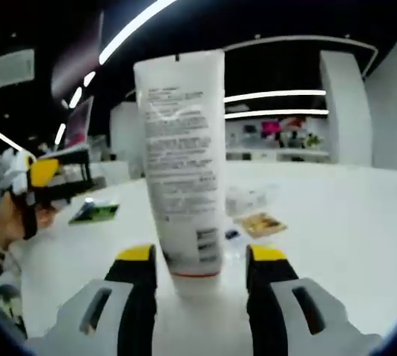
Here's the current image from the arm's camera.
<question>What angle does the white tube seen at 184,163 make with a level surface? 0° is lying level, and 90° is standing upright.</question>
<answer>89 degrees.</answer>
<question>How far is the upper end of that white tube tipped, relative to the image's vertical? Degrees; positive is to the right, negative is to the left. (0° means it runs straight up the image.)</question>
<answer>-5</answer>
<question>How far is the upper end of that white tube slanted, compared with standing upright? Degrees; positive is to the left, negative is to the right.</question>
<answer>0</answer>
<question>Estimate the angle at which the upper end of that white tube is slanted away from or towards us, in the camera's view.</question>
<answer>Towards us by 10 degrees.</answer>
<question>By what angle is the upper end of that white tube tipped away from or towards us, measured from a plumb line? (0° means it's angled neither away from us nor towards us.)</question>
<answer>Away from us by 1 degree.</answer>
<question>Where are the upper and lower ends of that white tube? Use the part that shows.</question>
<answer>178,50 and 197,277</answer>
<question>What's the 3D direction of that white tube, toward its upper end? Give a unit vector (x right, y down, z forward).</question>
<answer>(-0.07, -0.98, -0.19)</answer>
